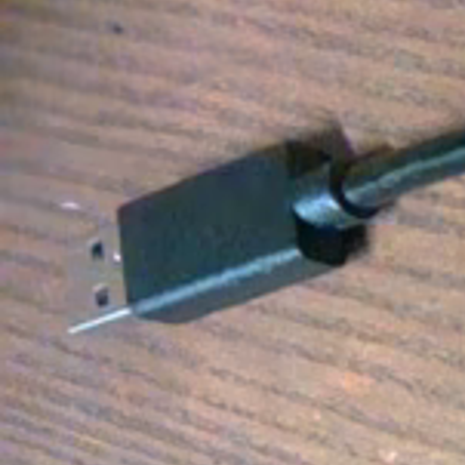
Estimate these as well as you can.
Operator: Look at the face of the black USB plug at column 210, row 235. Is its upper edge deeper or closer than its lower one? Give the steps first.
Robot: Normal (right, down, forward): (-0.76, -0.22, -0.61)
Result: deeper
